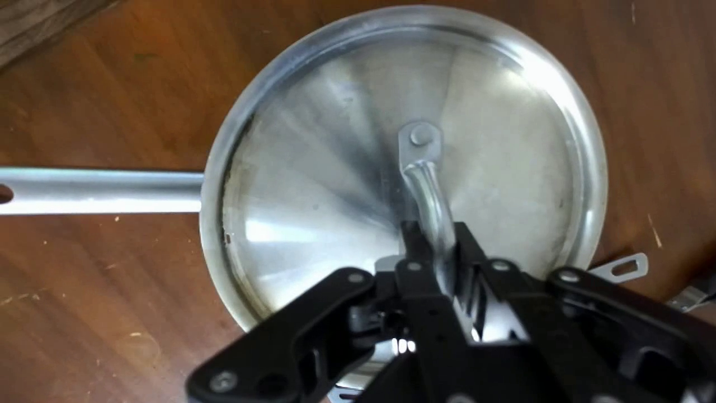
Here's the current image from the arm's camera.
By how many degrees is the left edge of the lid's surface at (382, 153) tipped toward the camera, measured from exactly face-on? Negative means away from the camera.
7
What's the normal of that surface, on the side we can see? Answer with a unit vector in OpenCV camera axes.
(0.07, 0.23, -0.97)
